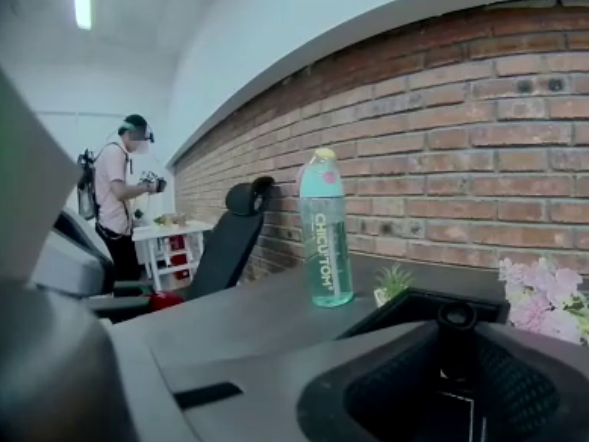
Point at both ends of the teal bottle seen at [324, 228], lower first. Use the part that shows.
[335, 306] and [320, 148]
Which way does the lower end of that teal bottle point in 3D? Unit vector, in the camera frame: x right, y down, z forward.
(0.09, 0.99, 0.07)
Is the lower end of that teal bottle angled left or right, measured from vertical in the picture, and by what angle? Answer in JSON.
{"direction": "right", "degrees": 5}
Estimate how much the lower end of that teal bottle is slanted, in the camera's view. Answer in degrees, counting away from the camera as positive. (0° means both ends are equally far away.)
7
